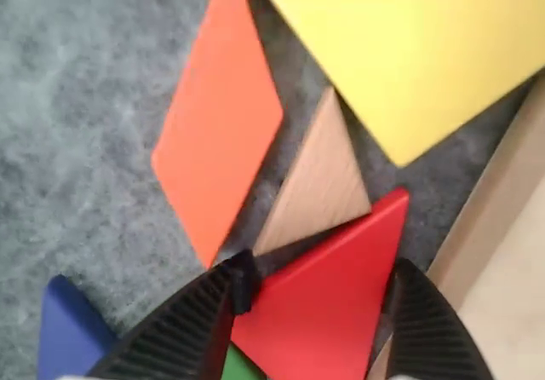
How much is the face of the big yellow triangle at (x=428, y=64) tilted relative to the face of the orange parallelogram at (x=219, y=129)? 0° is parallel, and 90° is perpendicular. 2°
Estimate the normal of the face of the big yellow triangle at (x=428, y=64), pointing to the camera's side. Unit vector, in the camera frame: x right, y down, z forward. (-0.01, 0.32, -0.95)
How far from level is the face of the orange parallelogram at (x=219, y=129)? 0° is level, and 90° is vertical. 2°
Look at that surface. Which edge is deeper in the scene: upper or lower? Lower
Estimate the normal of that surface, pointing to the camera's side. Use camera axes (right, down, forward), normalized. (0.02, 0.33, -0.94)
